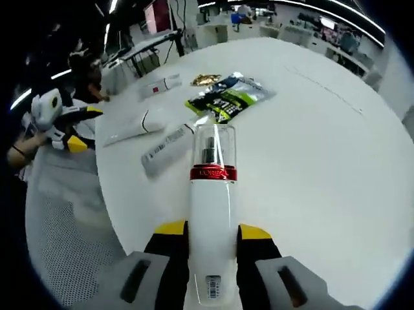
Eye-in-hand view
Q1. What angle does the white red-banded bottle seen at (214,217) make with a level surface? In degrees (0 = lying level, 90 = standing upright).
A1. 8 degrees

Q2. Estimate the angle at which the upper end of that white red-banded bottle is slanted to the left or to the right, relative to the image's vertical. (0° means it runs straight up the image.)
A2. 0 degrees

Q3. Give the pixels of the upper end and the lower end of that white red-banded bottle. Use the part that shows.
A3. (214,124) and (214,305)

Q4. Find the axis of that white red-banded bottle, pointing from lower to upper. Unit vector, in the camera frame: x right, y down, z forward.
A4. (0.02, -0.92, 0.40)

